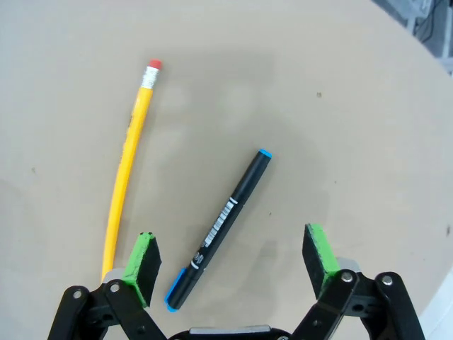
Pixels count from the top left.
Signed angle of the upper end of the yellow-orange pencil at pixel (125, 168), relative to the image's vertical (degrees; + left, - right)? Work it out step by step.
Ends: upper (157, 60); lower (105, 280)
Result: -13

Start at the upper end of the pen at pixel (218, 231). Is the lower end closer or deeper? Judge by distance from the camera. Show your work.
Ends: lower (167, 309); upper (267, 151)
Axis, upper to lower (right, down, forward): x=-0.51, y=0.85, z=0.12
Result: deeper

